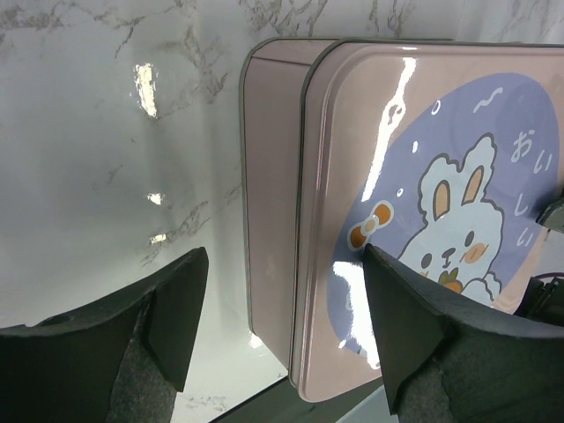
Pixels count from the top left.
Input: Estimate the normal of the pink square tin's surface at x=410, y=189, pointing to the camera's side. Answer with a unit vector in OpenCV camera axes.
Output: [0.45, 0.43, -0.78]
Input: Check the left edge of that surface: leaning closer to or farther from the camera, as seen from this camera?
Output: closer
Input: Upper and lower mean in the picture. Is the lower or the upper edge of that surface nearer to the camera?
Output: the upper edge
